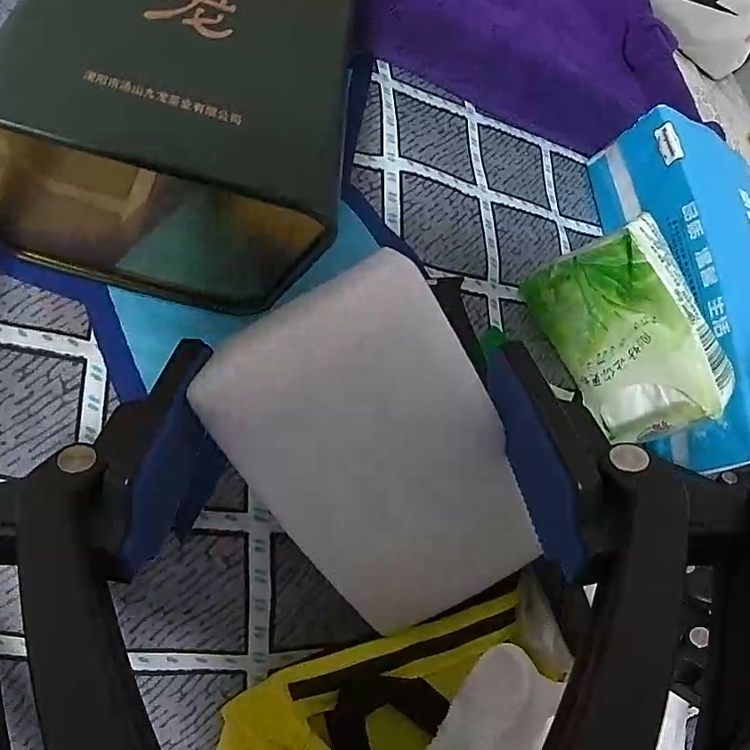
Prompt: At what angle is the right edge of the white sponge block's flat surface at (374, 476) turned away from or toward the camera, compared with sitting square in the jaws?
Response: away by 8°

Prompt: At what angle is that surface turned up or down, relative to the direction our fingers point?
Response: up by 12°

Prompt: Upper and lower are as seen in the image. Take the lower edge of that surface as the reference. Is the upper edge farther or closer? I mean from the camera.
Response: closer

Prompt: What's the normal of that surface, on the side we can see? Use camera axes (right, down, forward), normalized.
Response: (0.19, 0.34, -0.92)

